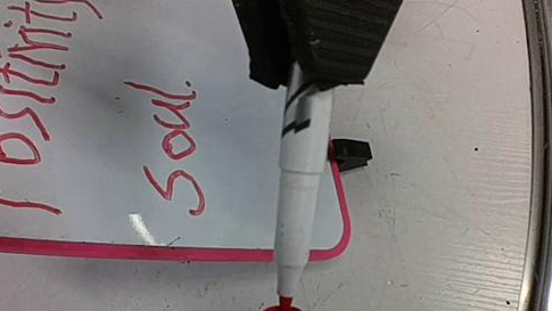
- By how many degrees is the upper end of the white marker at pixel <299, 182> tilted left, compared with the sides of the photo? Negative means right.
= -6
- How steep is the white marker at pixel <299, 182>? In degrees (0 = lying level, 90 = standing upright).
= 29°
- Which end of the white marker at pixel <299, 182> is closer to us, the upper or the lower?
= upper
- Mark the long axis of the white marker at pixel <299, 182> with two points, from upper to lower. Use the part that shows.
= <311, 66> and <286, 297>
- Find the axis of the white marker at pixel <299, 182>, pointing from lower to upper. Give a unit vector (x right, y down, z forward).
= (0.09, -0.98, -0.16)
